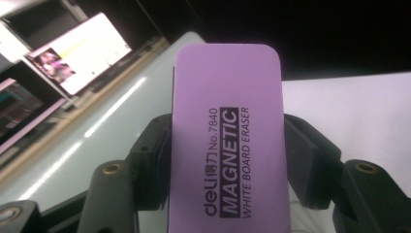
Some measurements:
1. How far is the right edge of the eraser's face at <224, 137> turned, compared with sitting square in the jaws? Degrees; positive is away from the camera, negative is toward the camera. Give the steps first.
Normal (right, down, forward): [0.06, -0.16, -0.98]
Line between the fingertips: [1.00, 0.00, 0.00]
Result: 4
